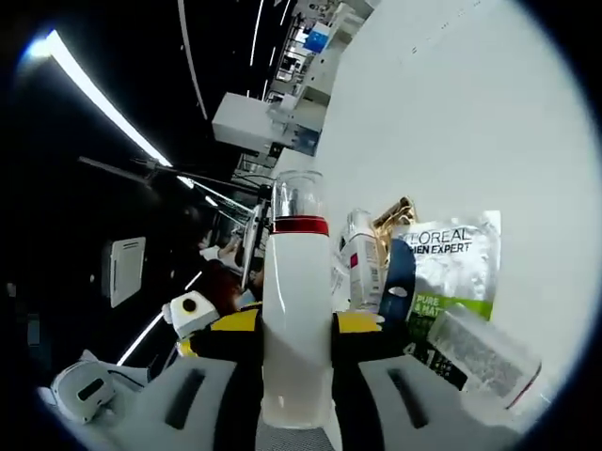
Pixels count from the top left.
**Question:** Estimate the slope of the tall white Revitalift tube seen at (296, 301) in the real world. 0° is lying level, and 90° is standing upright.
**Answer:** 9 deg

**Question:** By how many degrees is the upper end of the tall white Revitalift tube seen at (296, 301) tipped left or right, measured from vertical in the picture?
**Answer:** 2 deg right

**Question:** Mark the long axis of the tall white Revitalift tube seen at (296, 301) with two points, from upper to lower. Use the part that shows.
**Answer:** (300, 171) and (293, 428)

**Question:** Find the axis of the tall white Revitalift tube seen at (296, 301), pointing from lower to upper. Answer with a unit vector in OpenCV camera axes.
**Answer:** (0.02, -0.96, 0.28)

